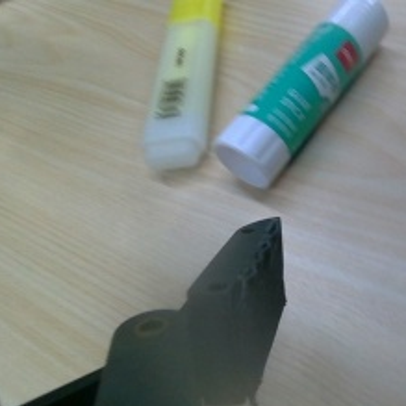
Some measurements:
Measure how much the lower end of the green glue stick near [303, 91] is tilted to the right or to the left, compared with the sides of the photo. To the left by 40 degrees.
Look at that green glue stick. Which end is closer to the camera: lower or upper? The lower end.
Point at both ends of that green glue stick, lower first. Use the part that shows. [234, 173] and [378, 2]
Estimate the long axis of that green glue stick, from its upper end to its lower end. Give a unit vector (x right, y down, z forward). [-0.61, 0.77, -0.18]
